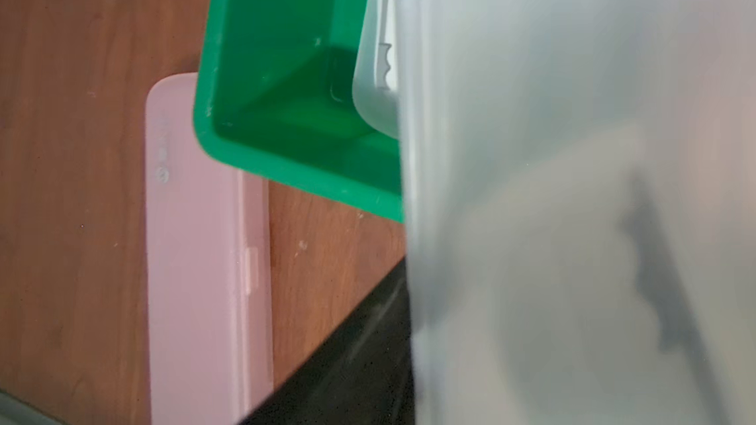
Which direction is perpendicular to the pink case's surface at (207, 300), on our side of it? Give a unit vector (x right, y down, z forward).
(-0.43, 0.31, -0.84)
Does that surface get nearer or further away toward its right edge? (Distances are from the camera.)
nearer
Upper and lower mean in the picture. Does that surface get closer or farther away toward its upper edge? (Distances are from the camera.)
closer
